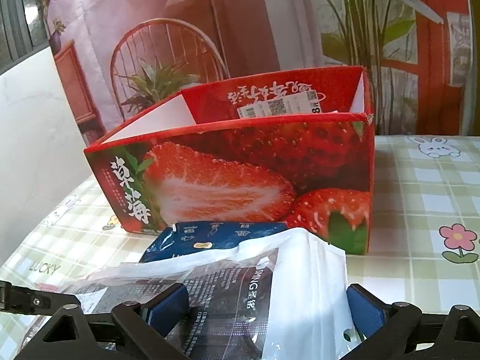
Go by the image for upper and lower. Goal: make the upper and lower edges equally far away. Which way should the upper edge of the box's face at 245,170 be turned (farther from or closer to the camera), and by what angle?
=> turn it 33 degrees farther from the camera
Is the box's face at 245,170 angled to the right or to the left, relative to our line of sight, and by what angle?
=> 25 degrees to the left
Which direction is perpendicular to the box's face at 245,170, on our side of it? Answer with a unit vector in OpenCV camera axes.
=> (-0.38, 0.53, -0.76)
